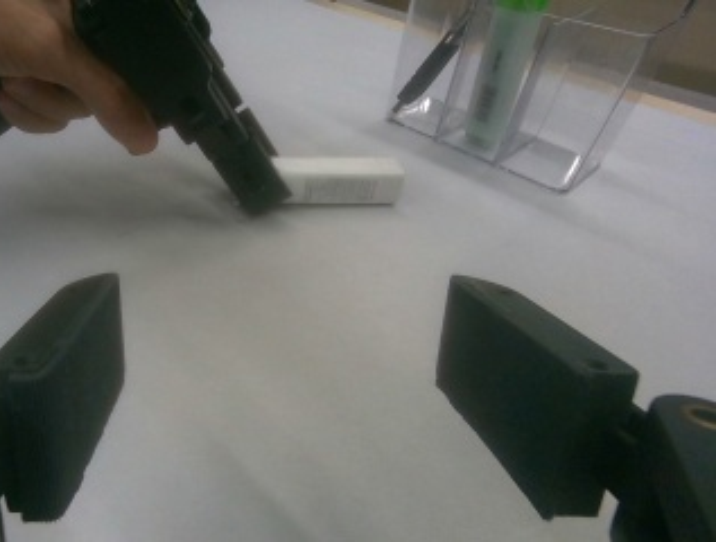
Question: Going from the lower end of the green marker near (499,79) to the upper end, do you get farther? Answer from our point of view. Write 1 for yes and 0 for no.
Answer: 0

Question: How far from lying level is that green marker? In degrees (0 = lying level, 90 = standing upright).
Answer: 85°

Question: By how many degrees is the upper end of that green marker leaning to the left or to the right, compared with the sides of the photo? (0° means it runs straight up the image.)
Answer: Right by 16°

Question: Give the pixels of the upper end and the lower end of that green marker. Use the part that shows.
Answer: (521,0) and (479,150)

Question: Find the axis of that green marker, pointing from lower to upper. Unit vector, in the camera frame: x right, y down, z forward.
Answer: x=0.10, y=-0.75, z=-0.65

